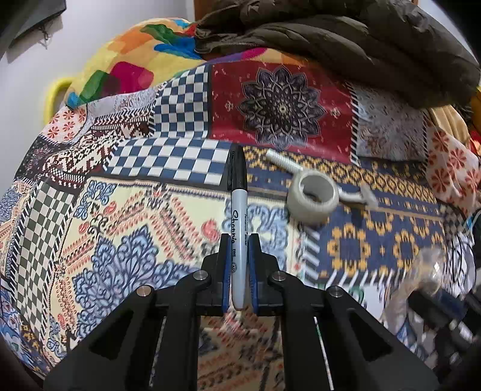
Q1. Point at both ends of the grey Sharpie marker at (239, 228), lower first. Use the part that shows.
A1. (241, 310) and (237, 145)

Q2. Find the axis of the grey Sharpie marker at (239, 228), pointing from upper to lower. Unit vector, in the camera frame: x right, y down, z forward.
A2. (0.02, 0.85, -0.52)

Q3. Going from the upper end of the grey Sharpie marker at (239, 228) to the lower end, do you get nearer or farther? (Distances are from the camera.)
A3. nearer

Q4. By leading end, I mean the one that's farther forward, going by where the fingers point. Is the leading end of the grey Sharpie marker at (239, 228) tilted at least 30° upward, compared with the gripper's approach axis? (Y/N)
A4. Y

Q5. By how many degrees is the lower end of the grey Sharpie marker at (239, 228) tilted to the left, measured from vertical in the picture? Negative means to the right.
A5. -1

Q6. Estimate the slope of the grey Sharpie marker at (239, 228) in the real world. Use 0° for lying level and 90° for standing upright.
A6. 0°

